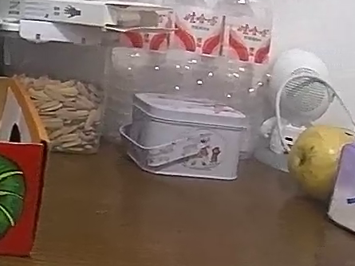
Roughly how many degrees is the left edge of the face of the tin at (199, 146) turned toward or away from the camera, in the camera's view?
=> 27° toward the camera
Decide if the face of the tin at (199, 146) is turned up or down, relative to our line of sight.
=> down
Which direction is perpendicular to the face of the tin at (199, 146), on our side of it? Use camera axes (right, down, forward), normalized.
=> [0.41, 0.18, -0.90]
